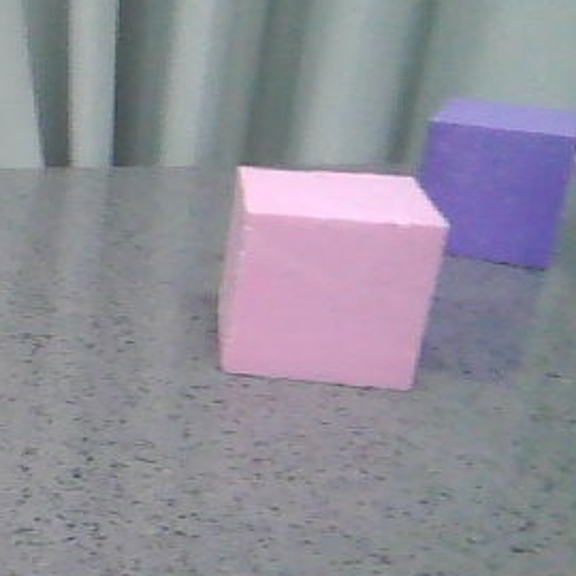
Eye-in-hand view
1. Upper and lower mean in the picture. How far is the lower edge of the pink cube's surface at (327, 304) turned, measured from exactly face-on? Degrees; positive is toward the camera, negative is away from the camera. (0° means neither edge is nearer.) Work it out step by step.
Normal (right, down, forward): x=0.06, y=0.36, z=-0.93
Result: -22
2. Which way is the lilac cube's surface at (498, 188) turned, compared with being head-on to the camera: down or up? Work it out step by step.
Normal (right, down, forward): x=-0.26, y=0.31, z=-0.91
Result: Down.
